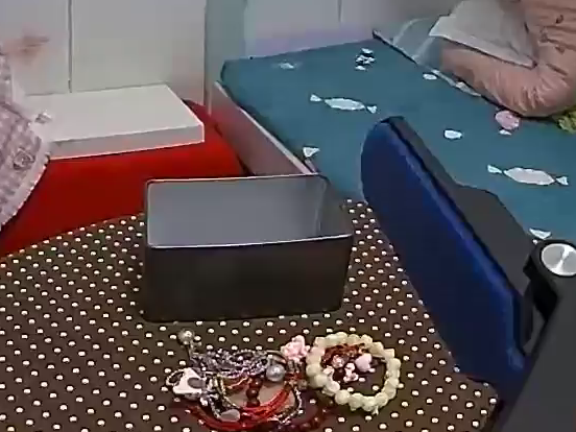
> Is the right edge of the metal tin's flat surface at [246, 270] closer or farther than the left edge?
Farther.
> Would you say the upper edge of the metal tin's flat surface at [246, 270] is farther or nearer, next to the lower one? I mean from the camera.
Nearer.
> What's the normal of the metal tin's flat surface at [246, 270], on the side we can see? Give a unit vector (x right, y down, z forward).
[0.21, 0.53, -0.82]
